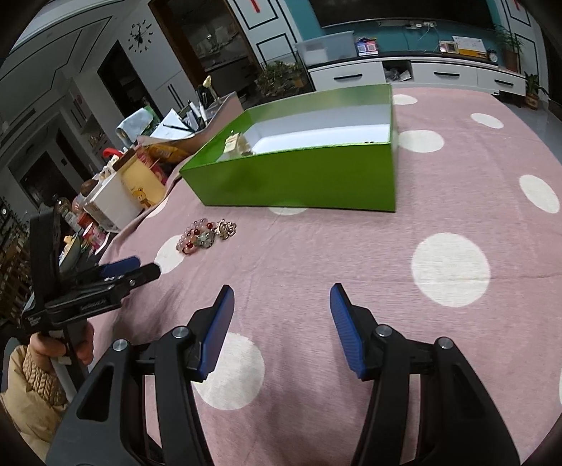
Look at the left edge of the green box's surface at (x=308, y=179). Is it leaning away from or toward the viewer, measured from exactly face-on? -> Away.
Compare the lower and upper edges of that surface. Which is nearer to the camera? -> Upper.
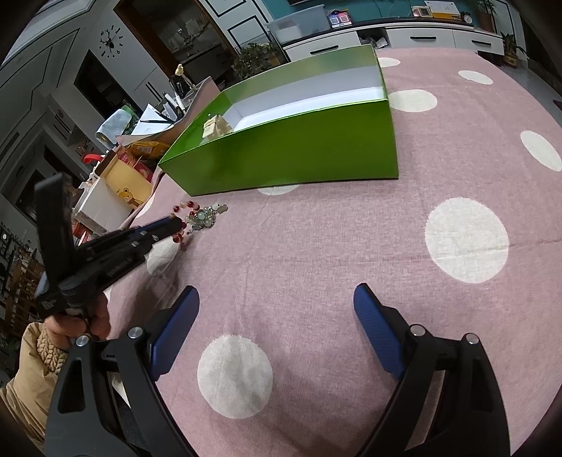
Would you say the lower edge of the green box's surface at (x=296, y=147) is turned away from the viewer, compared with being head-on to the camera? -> Yes.
